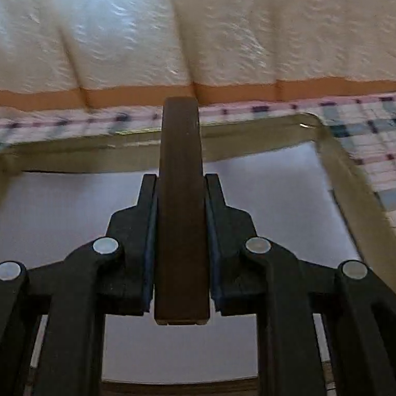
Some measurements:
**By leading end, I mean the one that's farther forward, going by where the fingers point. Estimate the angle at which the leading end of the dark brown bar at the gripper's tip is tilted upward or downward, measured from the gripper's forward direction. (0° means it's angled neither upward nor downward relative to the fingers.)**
23 deg upward.

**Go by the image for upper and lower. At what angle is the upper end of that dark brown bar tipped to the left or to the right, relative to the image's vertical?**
1 deg to the left.

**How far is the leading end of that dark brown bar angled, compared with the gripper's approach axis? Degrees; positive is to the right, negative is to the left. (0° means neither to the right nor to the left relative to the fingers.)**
0

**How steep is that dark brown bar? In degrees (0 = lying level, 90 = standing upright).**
9 deg.

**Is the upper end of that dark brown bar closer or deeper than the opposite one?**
Deeper.

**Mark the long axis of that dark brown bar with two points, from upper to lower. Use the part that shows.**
(181, 97) and (184, 324)

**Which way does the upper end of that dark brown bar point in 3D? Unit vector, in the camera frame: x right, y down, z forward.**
(-0.04, -0.82, 0.58)

